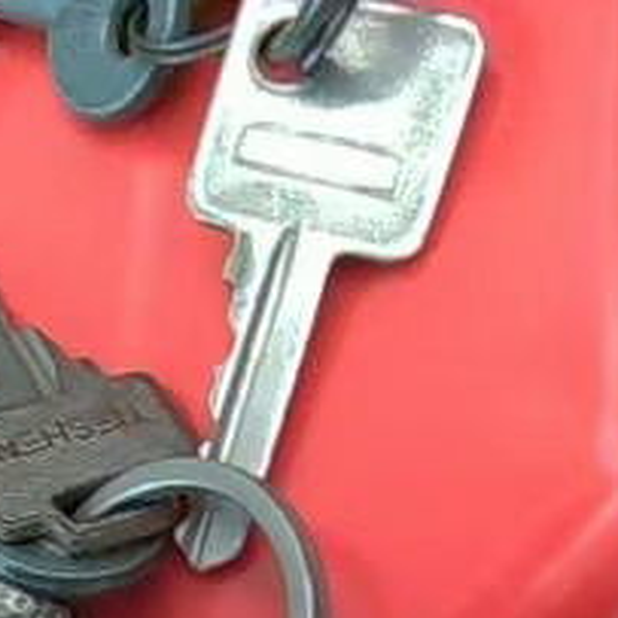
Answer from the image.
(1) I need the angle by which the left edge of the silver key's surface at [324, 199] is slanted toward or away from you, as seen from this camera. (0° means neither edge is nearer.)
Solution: 15° away from me
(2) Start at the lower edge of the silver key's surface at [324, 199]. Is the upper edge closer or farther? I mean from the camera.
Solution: farther
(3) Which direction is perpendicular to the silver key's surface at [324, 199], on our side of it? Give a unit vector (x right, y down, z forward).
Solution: [-0.24, -0.33, -0.91]
